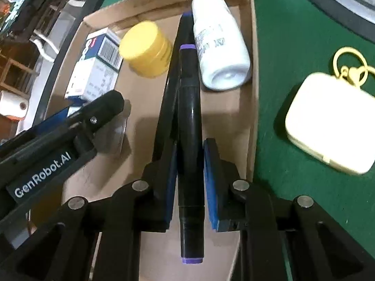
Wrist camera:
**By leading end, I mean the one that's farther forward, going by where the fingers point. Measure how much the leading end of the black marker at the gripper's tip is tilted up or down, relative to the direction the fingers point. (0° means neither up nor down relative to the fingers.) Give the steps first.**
Ends: upper [188, 44]; lower [192, 263]
Axis, lower to upper (right, down, forward): x=-0.02, y=-0.98, z=0.21
Fingers: x=0.00, y=-0.47, z=0.88
Result: 50° up

